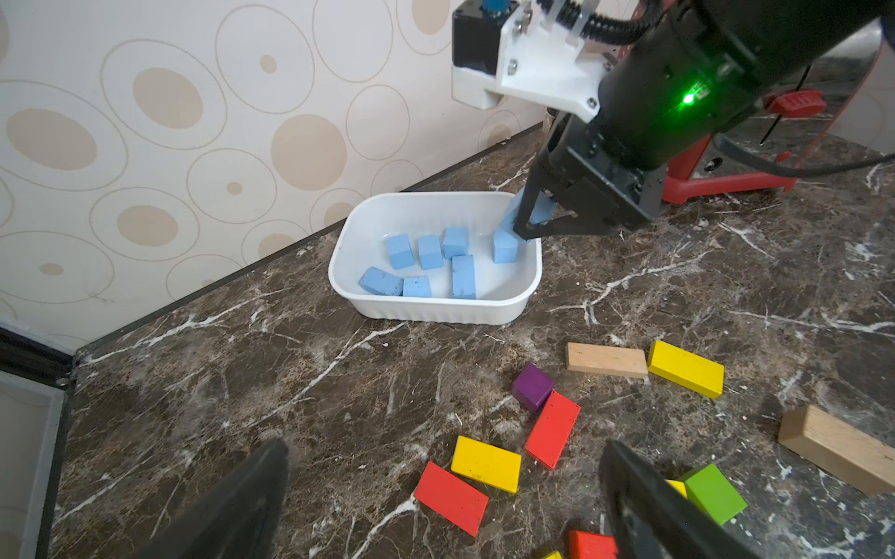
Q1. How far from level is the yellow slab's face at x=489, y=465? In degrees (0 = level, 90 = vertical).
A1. 0 degrees

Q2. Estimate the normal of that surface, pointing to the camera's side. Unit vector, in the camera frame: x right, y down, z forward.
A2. [-0.10, -0.59, -0.80]

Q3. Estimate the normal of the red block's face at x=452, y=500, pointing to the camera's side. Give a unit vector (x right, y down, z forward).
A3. [-0.10, -0.59, -0.80]

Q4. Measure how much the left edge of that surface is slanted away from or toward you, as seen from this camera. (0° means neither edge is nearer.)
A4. away from me by 5 degrees

